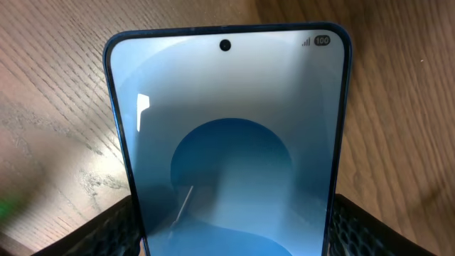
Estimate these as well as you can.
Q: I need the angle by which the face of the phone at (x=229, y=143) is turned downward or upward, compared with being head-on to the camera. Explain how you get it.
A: Normal (right, down, forward): x=-0.04, y=0.33, z=-0.94
Result: 23 degrees down
